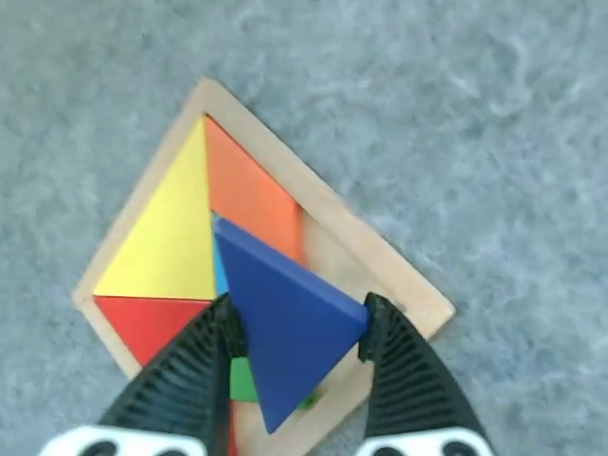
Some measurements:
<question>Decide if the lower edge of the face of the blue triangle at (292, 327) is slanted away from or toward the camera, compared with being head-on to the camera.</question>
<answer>Away from the camera</answer>
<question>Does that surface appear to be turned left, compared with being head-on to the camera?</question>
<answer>Yep</answer>
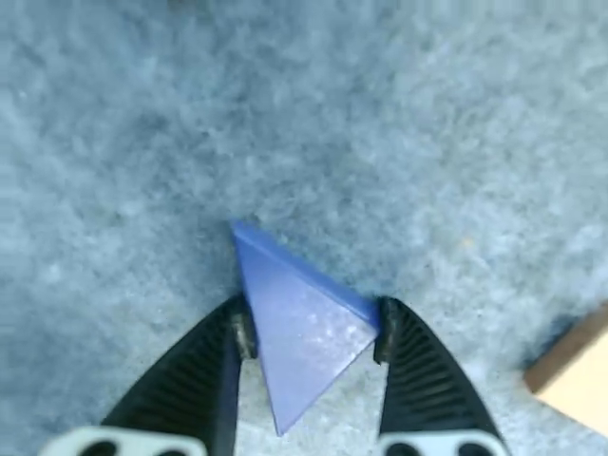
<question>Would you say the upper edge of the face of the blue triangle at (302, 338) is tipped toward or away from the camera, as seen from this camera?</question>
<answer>Toward the camera</answer>
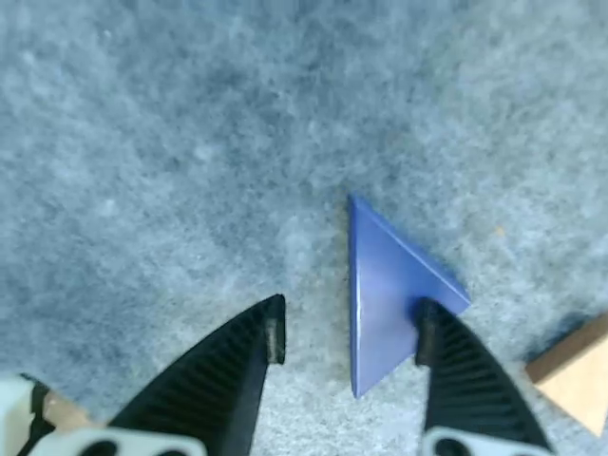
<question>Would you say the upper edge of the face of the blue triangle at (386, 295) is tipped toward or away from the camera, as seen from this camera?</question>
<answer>Toward the camera</answer>
